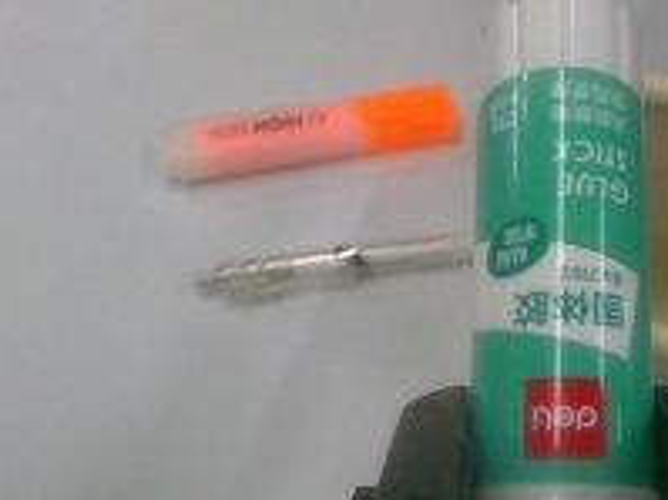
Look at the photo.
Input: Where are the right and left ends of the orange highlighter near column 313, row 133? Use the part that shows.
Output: column 457, row 110 and column 161, row 158
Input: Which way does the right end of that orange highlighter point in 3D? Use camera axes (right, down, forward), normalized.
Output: x=0.98, y=-0.21, z=0.06
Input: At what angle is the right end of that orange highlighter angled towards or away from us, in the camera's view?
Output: 4 deg away
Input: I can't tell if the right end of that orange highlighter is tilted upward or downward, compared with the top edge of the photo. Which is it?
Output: up
